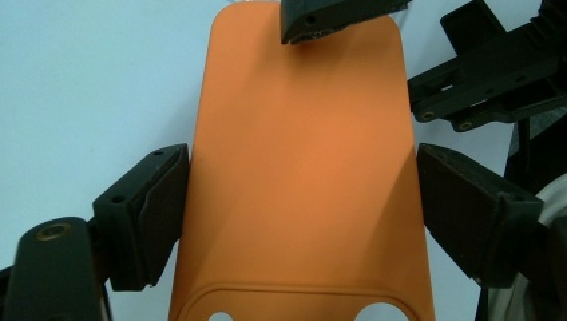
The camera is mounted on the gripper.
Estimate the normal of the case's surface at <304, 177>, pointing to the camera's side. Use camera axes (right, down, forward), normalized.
x=0.01, y=-0.32, z=-0.95
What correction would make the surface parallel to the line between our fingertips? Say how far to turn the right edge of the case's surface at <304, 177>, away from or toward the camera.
turn it toward the camera by 1°
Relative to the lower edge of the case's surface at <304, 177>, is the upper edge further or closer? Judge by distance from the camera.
further
